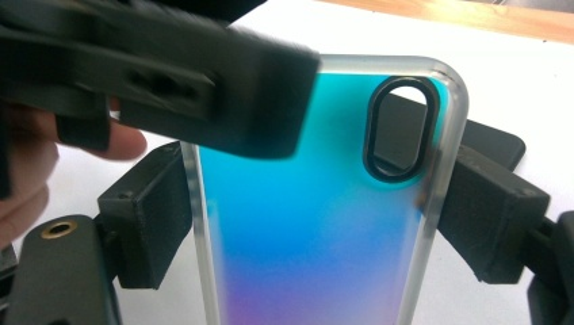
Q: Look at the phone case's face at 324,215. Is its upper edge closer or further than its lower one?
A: Closer
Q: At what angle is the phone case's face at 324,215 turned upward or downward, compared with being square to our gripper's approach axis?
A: Down by 4°
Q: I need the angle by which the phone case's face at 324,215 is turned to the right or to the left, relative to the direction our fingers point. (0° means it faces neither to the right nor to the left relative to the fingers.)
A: Left by 2°
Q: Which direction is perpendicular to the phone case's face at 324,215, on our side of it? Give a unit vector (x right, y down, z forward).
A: [-0.03, 0.38, -0.93]
